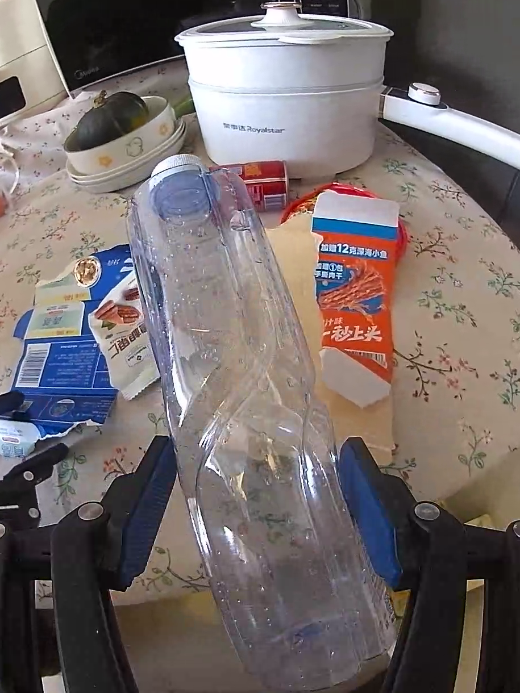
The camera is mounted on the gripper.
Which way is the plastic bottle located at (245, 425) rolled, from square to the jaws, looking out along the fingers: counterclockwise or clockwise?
Counterclockwise.
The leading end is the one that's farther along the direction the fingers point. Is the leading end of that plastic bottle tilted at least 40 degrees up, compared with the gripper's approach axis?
Yep.
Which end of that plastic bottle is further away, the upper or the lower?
Upper.
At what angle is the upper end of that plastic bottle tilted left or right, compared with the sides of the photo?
Left by 15 degrees.
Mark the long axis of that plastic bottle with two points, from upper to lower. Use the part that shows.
(179, 154) and (324, 687)
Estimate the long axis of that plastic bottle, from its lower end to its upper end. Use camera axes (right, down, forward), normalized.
[-0.27, -0.90, 0.34]
